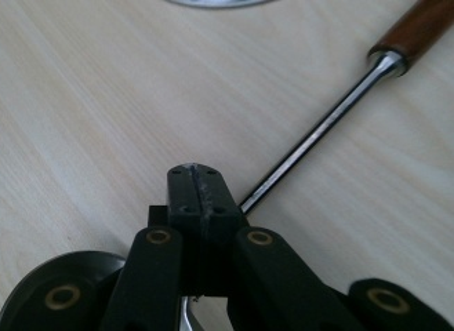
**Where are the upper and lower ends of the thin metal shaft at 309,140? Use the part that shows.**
396,53 and 240,210

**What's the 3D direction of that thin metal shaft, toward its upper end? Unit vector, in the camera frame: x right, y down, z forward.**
(0.69, -0.70, 0.18)

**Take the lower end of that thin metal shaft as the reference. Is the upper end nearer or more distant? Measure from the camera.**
More distant

